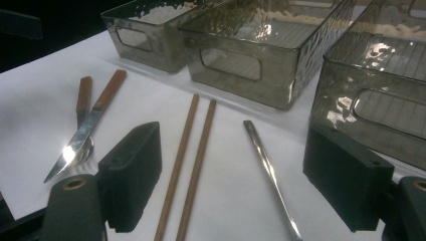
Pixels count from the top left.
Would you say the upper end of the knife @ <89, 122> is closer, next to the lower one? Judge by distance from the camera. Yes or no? no
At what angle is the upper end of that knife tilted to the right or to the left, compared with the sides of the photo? to the right by 32°
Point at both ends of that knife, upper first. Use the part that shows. <123, 69> and <50, 184>
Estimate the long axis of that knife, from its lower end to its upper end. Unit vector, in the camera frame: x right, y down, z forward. x=0.05, y=-0.70, z=0.72
